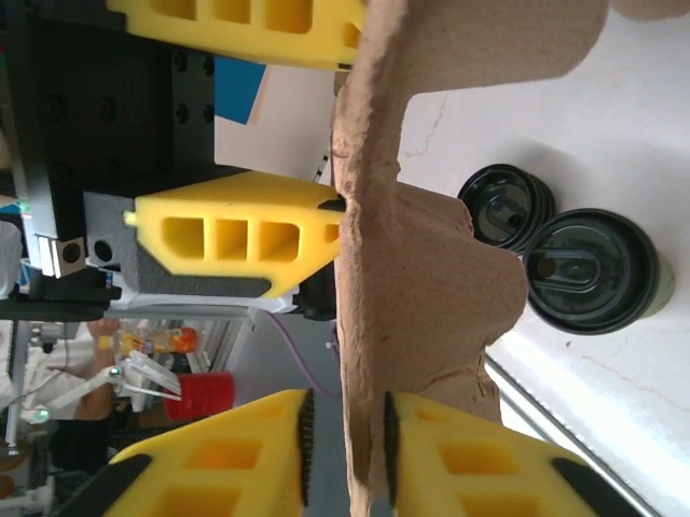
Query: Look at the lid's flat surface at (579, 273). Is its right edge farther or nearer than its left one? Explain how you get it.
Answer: Normal (right, down, forward): x=-0.77, y=-0.11, z=-0.62
Result: Nearer
